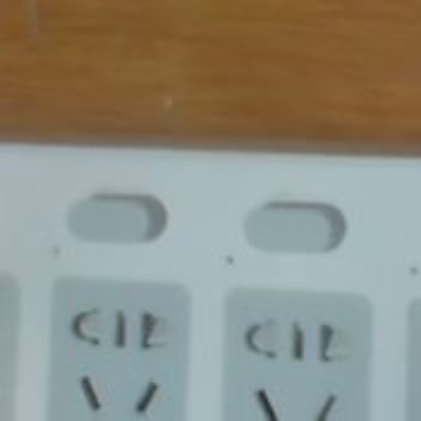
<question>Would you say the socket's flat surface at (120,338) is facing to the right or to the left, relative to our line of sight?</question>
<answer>Left.</answer>
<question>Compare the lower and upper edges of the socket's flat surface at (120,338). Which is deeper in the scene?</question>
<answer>Lower.</answer>
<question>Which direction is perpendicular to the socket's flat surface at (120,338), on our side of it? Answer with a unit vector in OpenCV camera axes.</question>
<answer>x=-0.57, y=0.16, z=-0.80</answer>
